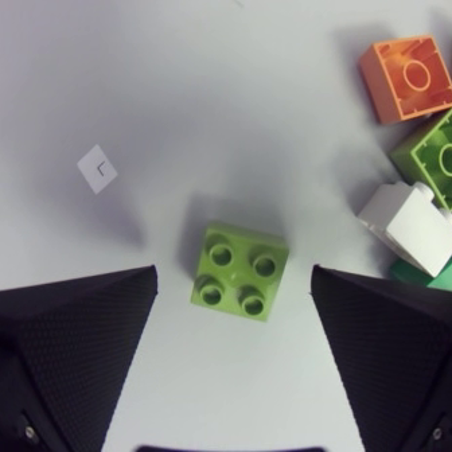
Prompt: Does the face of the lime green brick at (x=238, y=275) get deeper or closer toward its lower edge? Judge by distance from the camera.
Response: deeper

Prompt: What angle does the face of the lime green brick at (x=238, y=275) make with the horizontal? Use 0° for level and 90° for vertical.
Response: 2°

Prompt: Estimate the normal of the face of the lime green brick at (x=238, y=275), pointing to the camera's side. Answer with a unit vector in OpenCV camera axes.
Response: (-0.12, 0.14, -0.98)

